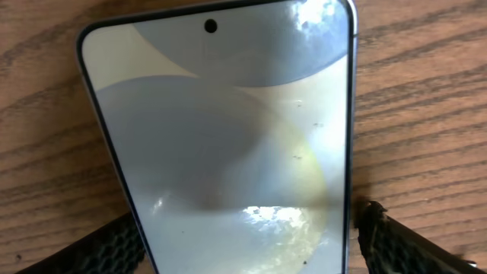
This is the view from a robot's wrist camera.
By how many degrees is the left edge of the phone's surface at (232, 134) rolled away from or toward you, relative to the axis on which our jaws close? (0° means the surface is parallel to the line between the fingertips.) toward by 1°
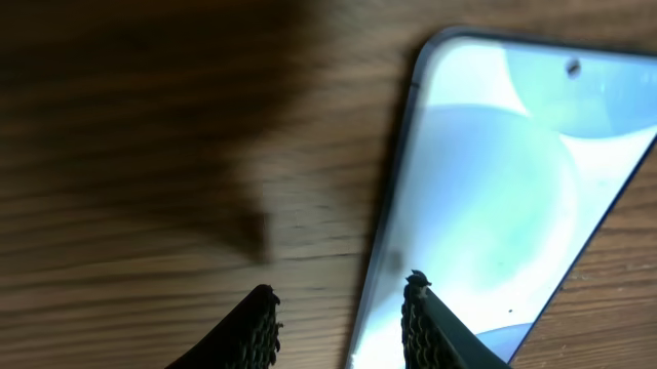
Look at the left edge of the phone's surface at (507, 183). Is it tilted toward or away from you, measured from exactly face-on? toward
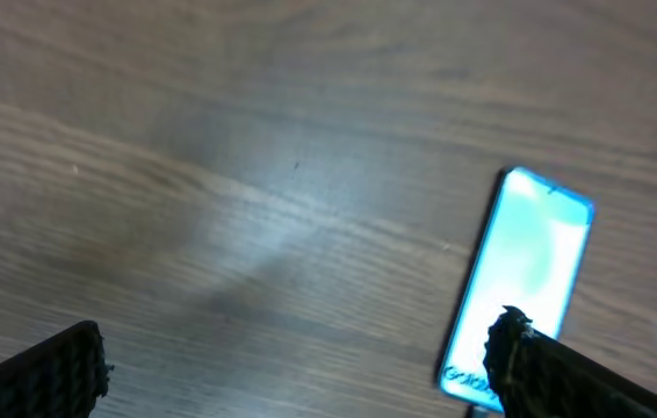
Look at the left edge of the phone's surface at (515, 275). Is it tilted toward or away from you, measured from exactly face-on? toward
